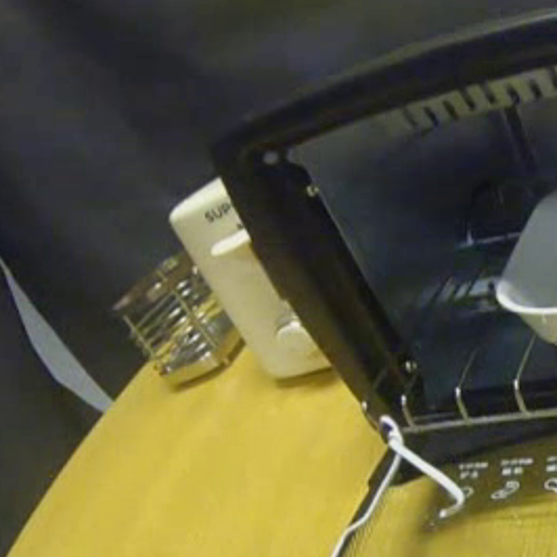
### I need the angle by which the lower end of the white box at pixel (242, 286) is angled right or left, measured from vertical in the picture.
Right by 31 degrees

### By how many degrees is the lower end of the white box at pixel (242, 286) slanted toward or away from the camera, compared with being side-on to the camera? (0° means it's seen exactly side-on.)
Away from the camera by 13 degrees

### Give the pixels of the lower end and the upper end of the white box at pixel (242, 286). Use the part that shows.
(302, 381) and (189, 192)

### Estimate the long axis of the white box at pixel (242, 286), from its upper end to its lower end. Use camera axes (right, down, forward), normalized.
[0.47, 0.85, 0.23]

